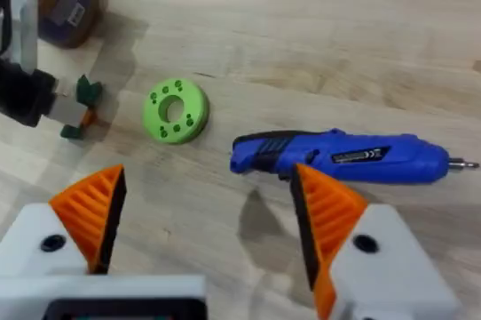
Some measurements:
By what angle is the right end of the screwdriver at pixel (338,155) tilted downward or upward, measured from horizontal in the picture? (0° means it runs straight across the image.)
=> 4° down
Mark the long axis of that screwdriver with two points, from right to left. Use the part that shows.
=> (478,166) and (231,147)
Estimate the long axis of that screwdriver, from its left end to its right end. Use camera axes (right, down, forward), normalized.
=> x=0.95, y=0.09, z=-0.31
